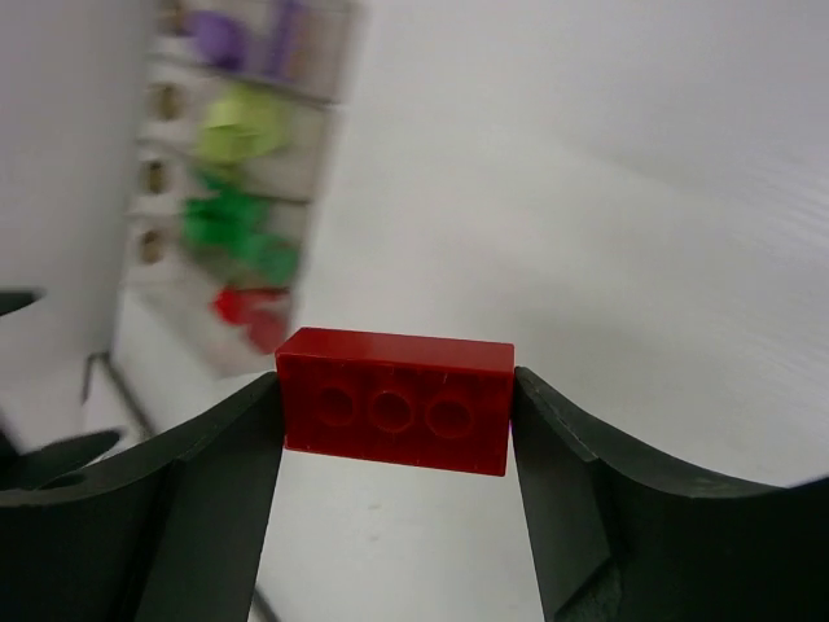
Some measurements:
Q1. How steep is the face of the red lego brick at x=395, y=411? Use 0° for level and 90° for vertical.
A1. 34 degrees.

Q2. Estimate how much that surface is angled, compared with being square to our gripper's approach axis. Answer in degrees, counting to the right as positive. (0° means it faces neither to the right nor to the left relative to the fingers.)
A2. -10

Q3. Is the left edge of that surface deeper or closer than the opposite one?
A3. Deeper.

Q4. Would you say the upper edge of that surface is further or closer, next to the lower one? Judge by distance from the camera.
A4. Closer.

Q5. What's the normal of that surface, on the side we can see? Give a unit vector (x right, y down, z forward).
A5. (-0.16, 0.32, -0.93)

